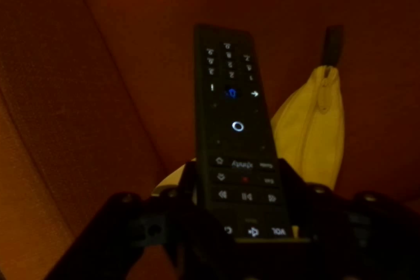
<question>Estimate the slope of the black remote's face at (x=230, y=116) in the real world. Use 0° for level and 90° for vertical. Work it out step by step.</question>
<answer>Normal (right, down, forward): x=0.19, y=-0.48, z=-0.85
Up: x=-0.20, y=0.13, z=-0.97
Result: 43 degrees</answer>
